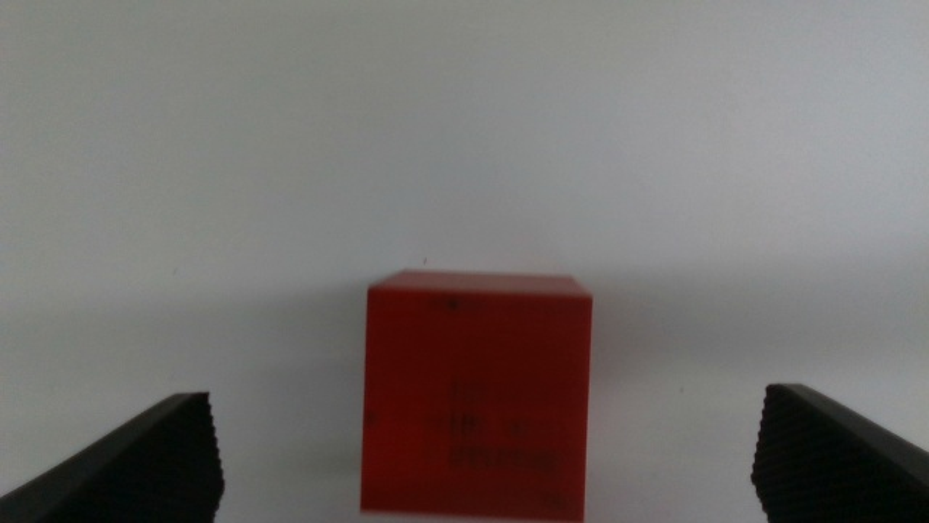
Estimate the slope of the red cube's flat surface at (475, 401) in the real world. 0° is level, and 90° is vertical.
4 degrees

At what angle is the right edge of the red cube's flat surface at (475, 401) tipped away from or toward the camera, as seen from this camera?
0 degrees

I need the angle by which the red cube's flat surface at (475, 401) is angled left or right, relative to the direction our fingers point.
left by 1 degree

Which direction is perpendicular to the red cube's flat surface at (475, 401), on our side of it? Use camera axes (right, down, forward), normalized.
[-0.02, 0.07, -1.00]

